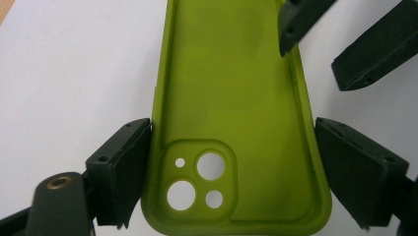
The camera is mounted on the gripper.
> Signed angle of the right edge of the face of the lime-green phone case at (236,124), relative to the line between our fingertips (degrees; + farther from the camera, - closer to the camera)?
-1
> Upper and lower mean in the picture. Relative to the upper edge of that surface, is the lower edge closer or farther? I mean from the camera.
closer
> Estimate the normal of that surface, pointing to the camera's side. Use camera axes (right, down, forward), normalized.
[-0.02, -0.40, -0.92]
